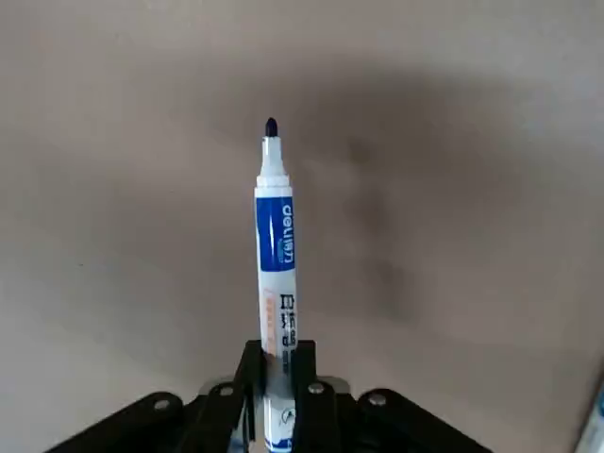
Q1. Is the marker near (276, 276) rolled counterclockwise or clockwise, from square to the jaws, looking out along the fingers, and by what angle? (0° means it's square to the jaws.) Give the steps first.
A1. Ends: upper (272, 118); lower (281, 452)
Axis, lower to upper (right, down, forward): [-0.02, -1.00, -0.04]
Fingers: [0.01, -0.11, 0.99]
Result: Counterclockwise by 1 degree

